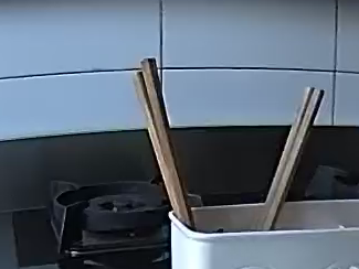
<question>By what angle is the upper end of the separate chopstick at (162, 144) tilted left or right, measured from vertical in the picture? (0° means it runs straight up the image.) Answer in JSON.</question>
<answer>{"direction": "left", "degrees": 15}</answer>
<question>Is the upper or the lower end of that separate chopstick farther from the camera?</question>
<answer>upper</answer>
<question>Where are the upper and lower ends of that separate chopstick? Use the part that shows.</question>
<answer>(140, 59) and (185, 230)</answer>
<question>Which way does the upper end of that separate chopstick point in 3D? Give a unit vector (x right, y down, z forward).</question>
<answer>x=-0.25, y=-0.96, z=0.15</answer>
